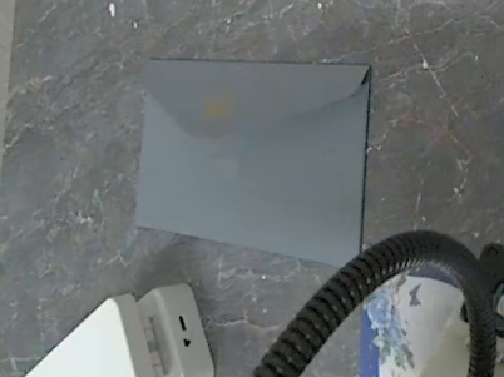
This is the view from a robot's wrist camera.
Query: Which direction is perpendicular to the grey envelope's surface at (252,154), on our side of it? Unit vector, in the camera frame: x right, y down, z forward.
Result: (-0.78, 0.05, -0.62)
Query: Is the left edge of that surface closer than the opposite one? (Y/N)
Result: N
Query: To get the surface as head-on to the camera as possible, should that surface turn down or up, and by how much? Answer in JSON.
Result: {"turn": "up", "degrees": 2}
